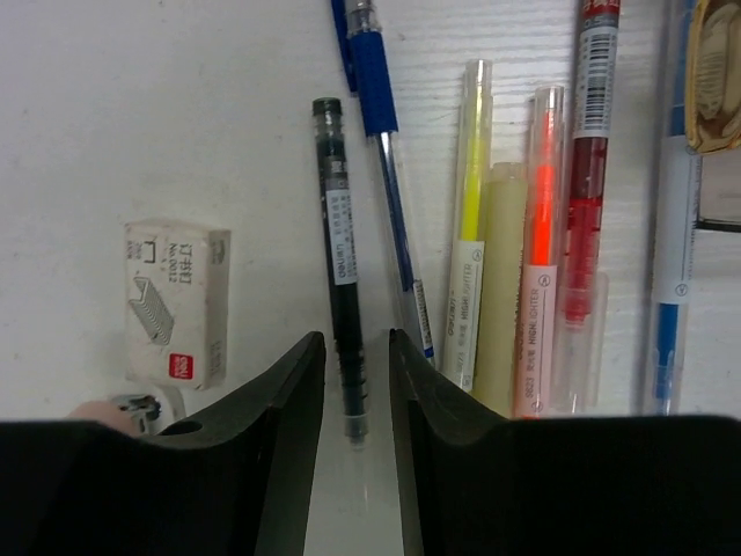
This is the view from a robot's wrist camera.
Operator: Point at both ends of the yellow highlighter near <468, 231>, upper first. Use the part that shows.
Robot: <478, 61> and <458, 390>
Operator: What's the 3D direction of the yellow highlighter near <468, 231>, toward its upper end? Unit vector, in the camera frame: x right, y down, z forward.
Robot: [0.03, -0.99, -0.13]
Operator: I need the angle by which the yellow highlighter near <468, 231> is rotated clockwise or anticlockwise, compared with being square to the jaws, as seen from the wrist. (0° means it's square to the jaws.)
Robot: clockwise by 4°
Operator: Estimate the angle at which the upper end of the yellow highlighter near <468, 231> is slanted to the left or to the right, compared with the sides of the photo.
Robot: right by 3°
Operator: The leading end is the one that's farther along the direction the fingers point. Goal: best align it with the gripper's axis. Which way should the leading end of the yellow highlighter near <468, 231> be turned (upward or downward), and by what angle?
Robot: turn it down by 48°
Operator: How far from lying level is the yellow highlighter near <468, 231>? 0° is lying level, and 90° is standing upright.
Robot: 0°
